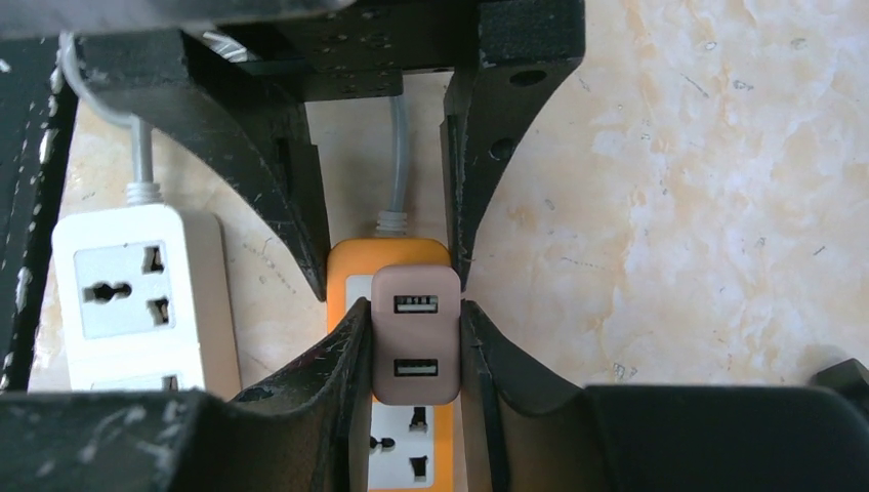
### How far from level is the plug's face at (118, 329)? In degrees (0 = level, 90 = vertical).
1 deg

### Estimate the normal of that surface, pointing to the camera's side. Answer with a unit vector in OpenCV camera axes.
[0.08, -0.01, -1.00]

